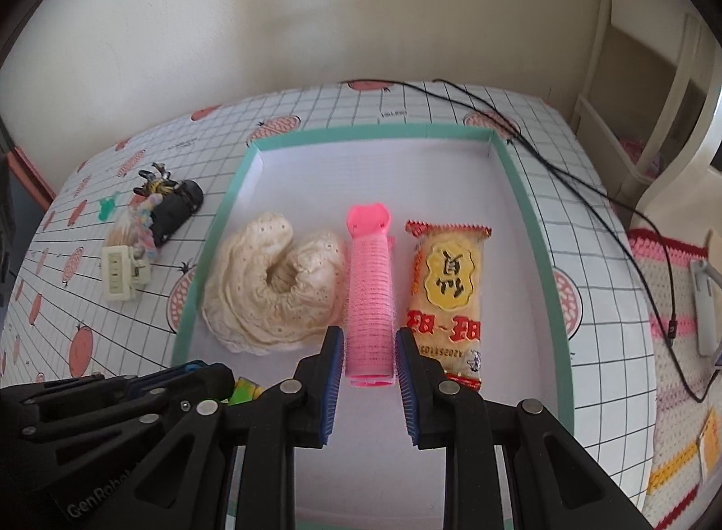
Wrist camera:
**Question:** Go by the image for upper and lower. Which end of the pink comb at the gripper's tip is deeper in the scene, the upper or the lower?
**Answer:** Upper.

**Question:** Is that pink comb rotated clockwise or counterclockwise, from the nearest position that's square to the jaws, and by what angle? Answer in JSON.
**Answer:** {"direction": "clockwise", "degrees": 1}

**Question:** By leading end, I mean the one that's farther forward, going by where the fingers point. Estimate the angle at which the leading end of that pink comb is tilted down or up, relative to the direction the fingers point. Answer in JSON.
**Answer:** {"direction": "up", "degrees": 47}

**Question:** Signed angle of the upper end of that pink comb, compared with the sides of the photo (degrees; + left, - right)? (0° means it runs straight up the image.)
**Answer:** 0

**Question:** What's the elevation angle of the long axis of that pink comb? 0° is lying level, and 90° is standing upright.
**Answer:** 2 deg.

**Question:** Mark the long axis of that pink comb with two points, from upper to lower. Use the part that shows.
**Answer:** (370, 204) and (370, 386)

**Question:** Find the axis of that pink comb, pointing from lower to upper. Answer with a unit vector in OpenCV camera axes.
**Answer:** x=0.01, y=-0.89, z=0.46

